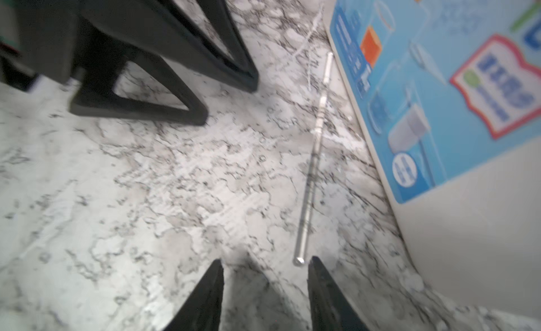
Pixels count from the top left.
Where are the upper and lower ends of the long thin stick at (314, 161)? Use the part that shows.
(330, 52) and (298, 266)
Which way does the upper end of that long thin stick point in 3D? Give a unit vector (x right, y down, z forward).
(0.24, -0.85, 0.47)
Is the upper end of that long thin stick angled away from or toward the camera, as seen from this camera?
Away
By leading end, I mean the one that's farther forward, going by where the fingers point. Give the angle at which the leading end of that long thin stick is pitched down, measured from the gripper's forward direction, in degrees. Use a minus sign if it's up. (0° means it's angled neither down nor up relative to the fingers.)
-34
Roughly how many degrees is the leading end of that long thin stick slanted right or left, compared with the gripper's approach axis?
19° right
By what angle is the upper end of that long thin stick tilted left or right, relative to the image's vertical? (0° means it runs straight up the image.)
8° right
